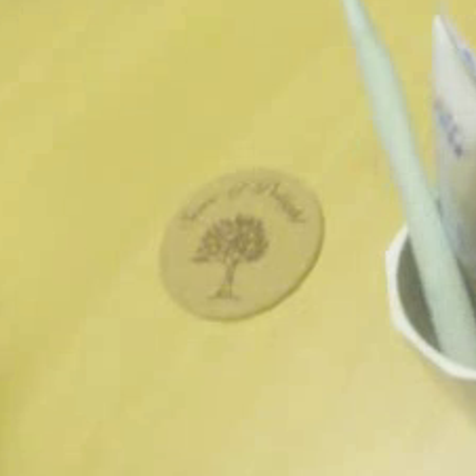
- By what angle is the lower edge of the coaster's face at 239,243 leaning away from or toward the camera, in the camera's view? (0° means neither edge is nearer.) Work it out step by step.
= Normal (right, down, forward): [-0.41, -0.53, -0.74]
Result: 35° toward
